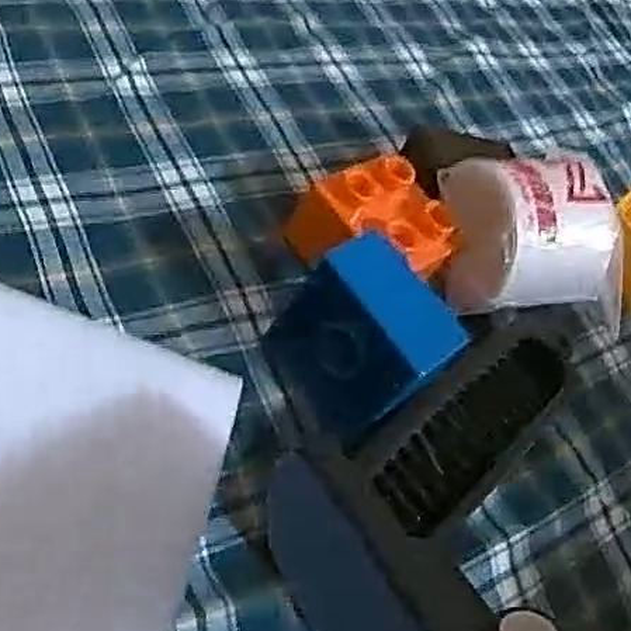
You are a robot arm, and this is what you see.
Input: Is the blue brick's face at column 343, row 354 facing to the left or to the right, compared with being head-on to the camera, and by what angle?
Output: to the left by 41 degrees
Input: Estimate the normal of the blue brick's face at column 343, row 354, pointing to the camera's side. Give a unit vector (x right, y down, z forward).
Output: [-0.63, 0.34, -0.70]
